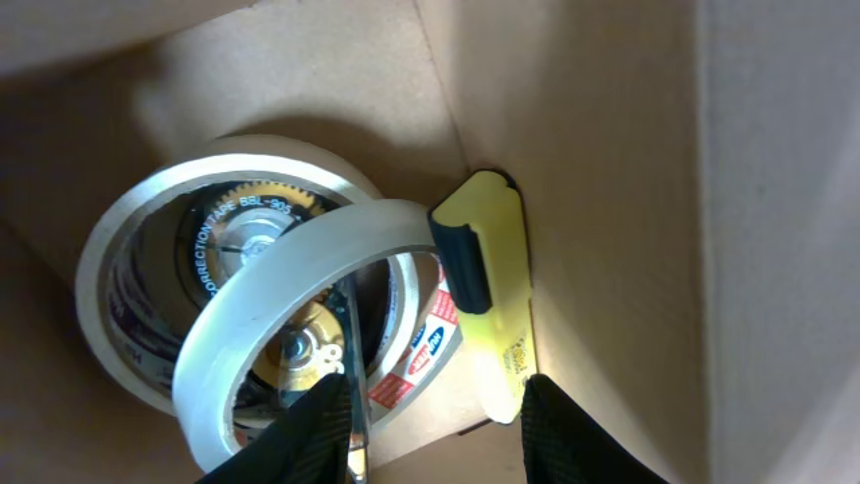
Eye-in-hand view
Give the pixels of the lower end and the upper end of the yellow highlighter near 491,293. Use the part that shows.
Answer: 513,422 and 470,172
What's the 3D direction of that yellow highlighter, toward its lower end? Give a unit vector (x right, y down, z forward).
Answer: [0.21, 0.80, 0.56]
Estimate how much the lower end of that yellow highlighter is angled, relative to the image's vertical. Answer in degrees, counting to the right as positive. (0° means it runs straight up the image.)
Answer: 10
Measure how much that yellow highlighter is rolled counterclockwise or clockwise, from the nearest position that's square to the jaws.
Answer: CCW by 12°
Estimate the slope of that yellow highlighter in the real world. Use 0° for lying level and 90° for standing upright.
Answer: 6°
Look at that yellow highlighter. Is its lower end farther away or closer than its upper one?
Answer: Farther away
